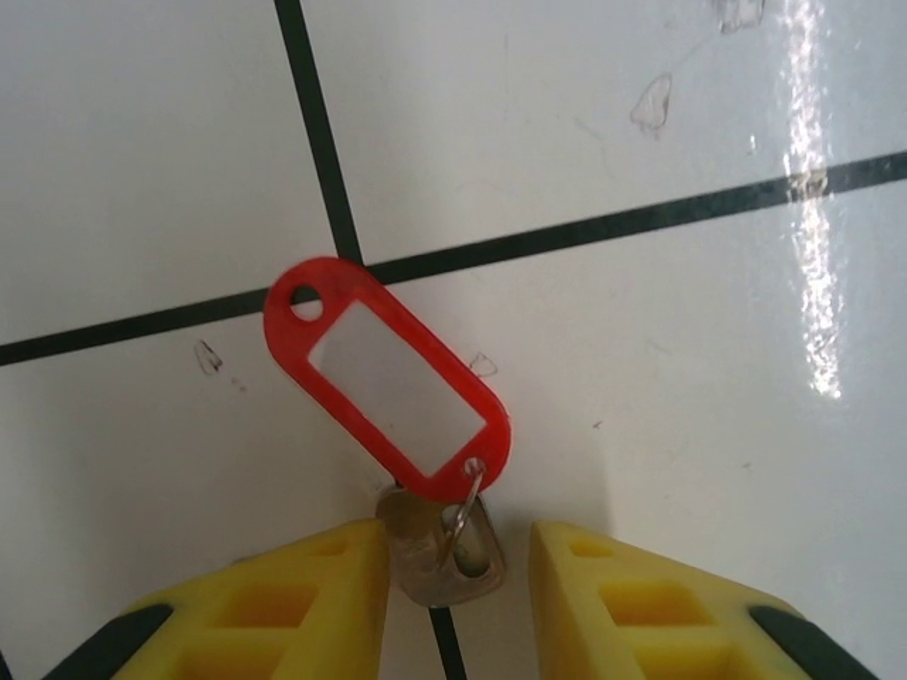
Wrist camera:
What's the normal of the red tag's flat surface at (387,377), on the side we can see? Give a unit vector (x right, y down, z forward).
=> (-0.12, 0.22, -0.97)
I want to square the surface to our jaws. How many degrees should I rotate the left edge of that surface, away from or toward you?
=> Turn it 7 degrees toward me.
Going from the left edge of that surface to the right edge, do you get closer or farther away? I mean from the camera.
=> Closer.
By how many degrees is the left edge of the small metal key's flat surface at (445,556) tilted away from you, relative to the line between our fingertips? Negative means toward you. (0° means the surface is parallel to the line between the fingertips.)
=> 7
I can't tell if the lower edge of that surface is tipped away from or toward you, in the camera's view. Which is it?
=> Away from me.
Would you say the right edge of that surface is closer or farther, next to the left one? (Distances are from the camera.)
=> Closer.
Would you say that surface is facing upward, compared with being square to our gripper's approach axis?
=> Yes.
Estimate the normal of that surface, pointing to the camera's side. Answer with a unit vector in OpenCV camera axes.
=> (-0.12, 0.19, -0.97)
